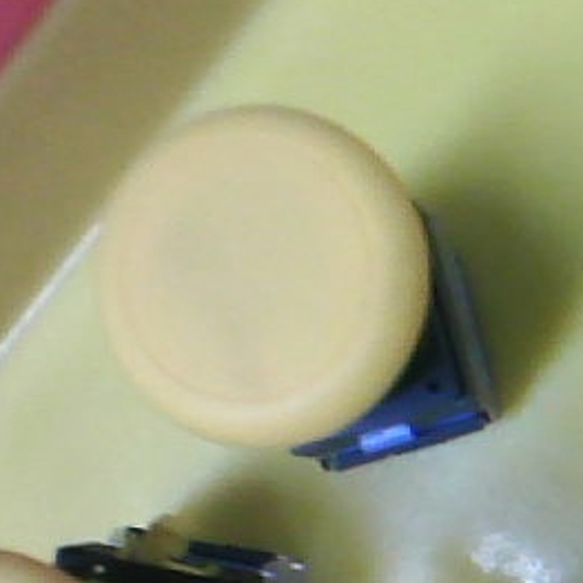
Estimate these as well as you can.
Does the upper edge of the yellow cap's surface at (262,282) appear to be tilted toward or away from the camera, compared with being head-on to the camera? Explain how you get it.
Normal (right, down, forward): [-0.28, -0.17, -0.95]
Result: away from the camera
